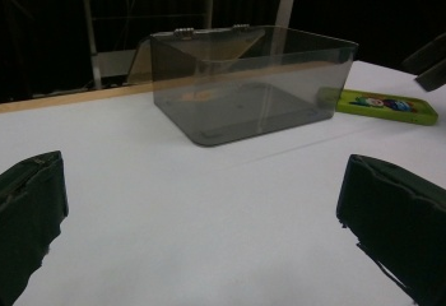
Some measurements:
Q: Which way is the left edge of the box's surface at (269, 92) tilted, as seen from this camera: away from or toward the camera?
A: toward the camera
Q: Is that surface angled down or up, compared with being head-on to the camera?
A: down
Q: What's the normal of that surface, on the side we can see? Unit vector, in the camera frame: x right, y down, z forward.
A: [0.52, 0.51, -0.68]
